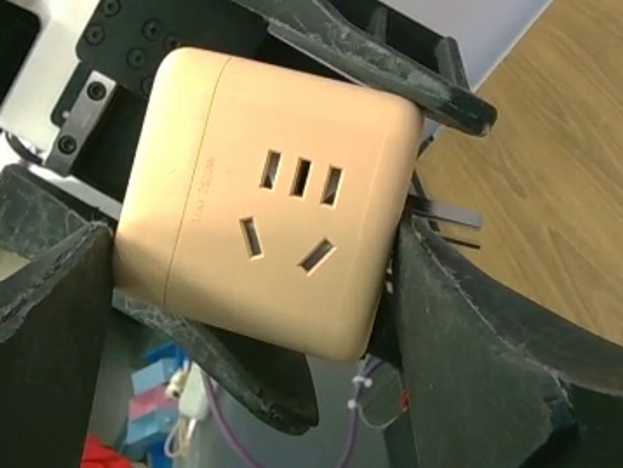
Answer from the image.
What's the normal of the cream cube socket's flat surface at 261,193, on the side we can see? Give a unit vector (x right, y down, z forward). (-0.11, 0.06, -0.99)
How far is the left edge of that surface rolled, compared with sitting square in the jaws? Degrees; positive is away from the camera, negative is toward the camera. 9
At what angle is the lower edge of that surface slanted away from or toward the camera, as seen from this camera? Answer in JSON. {"direction": "none", "degrees": 0}
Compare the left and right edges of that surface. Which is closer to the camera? right
